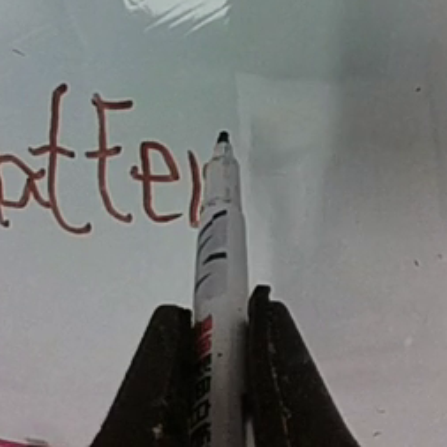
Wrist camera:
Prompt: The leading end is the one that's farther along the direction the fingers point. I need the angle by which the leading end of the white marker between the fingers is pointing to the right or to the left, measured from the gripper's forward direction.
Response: To the right by 1 degree.

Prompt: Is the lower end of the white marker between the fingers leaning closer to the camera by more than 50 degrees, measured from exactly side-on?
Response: Yes.

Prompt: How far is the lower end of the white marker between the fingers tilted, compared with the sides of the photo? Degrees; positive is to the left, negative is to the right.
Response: 0

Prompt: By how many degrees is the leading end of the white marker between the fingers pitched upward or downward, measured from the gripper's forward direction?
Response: Downward by 18 degrees.

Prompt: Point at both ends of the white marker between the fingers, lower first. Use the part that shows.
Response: <221, 446> and <221, 133>

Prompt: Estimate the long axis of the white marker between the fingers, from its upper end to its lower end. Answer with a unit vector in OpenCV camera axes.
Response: (0.00, 0.46, -0.89)

